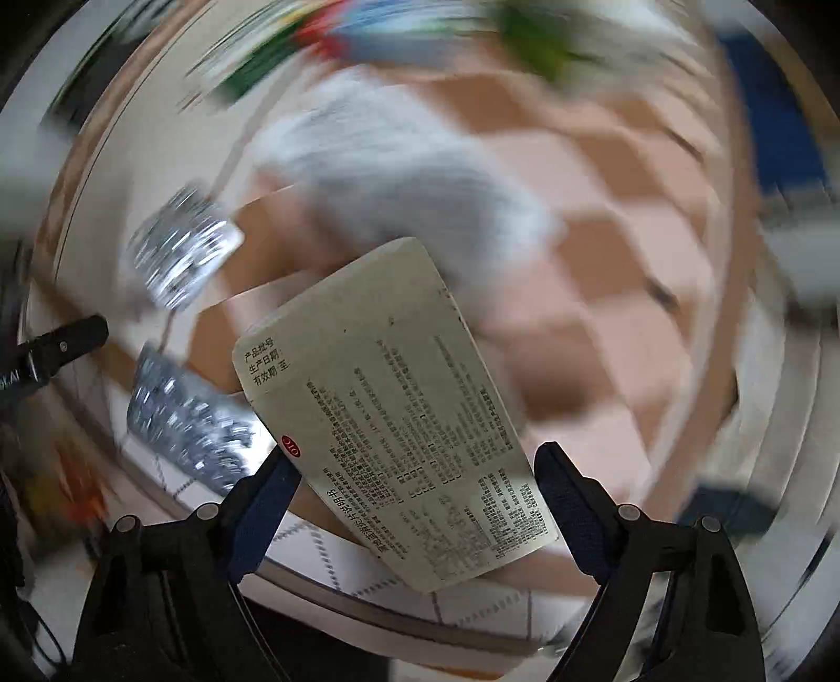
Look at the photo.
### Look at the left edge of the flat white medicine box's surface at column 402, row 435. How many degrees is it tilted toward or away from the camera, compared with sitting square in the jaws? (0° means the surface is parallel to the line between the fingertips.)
toward by 2 deg

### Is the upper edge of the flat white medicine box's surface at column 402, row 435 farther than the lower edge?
nope

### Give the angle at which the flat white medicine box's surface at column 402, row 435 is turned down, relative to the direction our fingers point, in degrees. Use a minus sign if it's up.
1

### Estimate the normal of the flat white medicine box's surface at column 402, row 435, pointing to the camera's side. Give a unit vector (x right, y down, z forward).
[0.05, 0.24, -0.97]

